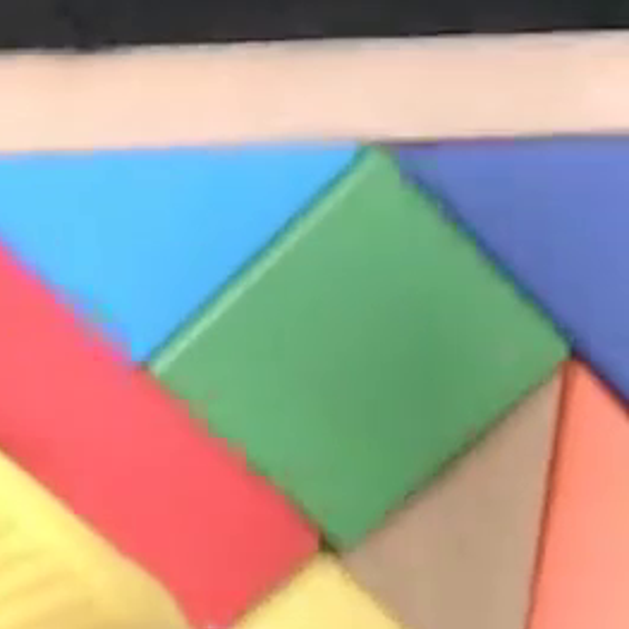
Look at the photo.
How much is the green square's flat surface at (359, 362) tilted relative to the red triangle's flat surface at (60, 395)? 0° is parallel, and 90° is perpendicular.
3 degrees
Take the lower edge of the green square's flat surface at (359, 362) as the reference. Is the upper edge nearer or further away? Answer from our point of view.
nearer
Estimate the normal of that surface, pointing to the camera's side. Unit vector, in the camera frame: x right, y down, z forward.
[0.40, 0.35, -0.85]
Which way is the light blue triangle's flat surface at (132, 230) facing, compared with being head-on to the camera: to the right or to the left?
right
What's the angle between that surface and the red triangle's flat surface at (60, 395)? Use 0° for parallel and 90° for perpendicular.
1 degree
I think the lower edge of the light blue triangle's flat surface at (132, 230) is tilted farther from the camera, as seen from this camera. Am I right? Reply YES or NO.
YES
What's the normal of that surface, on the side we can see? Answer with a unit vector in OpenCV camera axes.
[0.38, 0.33, -0.87]
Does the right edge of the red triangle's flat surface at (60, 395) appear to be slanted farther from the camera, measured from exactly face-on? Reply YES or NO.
YES
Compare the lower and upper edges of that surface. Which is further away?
lower
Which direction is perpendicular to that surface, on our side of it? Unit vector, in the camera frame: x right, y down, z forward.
[0.38, 0.30, -0.87]
